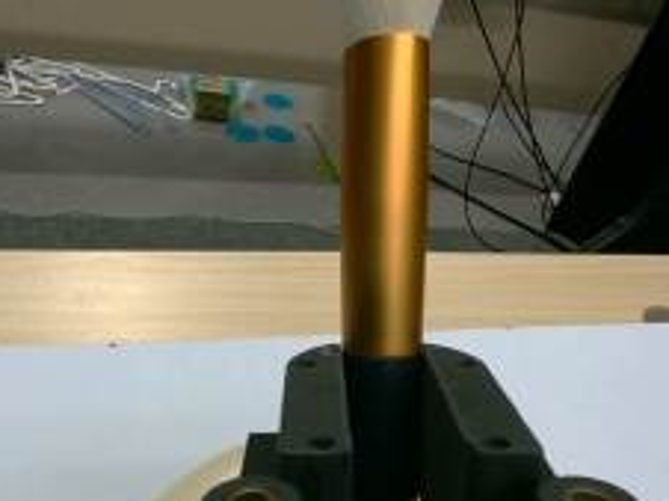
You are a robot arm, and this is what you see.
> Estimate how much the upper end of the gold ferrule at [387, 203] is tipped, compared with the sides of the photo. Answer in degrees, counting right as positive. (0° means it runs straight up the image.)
2
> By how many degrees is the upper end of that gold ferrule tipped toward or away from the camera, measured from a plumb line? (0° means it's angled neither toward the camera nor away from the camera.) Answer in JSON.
{"direction": "away", "degrees": 32}
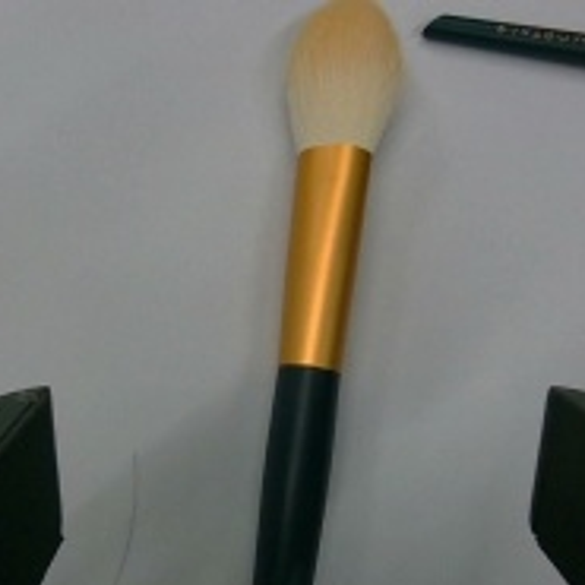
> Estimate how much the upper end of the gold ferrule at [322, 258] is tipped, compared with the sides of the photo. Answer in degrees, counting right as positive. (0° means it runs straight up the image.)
7
